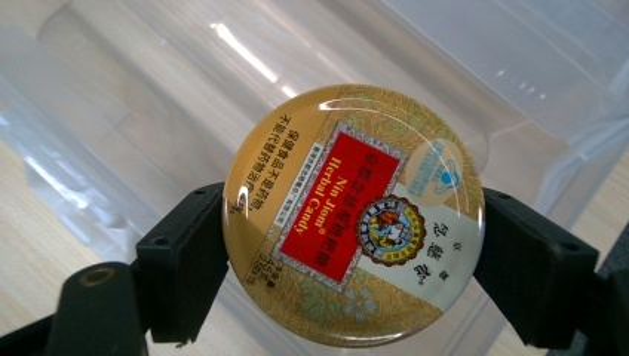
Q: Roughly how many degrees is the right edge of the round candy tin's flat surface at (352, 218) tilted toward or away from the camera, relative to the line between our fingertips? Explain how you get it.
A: Normal (right, down, forward): x=-0.04, y=-0.11, z=-0.99
Line between the fingertips: x=1.00, y=0.01, z=0.01
Result: 3° toward the camera
